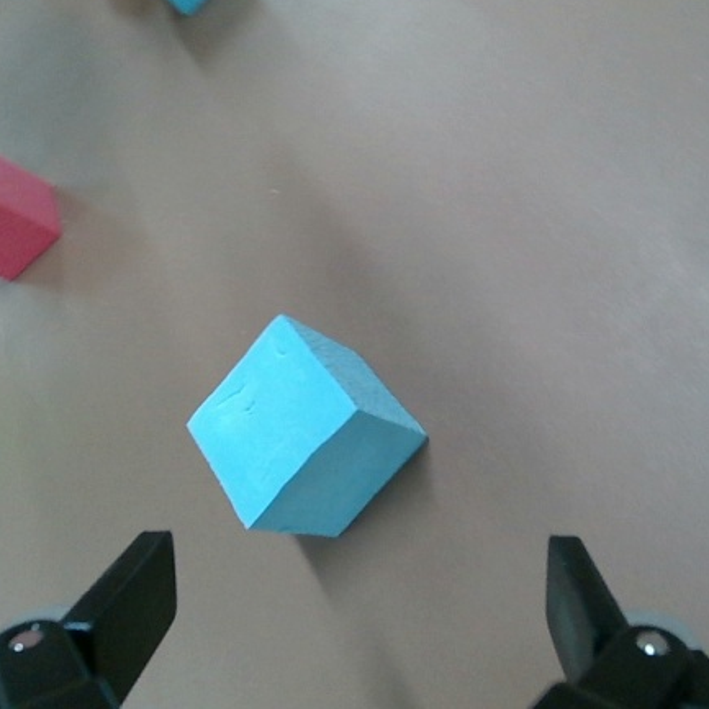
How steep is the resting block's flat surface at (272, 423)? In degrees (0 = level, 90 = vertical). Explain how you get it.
Normal (right, down, forward): x=-0.53, y=-0.28, z=-0.80
Up: x=-0.52, y=-0.29, z=-0.80
Result: 1°
